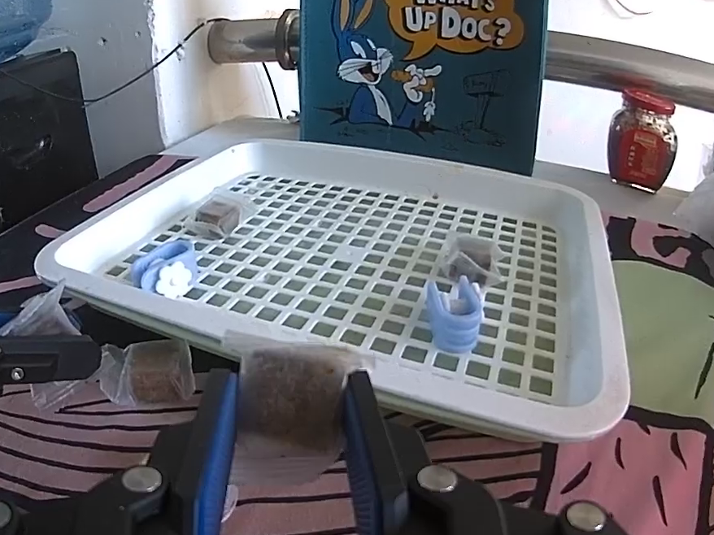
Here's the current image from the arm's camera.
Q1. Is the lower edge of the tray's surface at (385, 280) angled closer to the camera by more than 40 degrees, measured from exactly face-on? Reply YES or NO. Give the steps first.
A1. Normal (right, down, forward): x=0.03, y=-0.85, z=-0.52
Result: YES

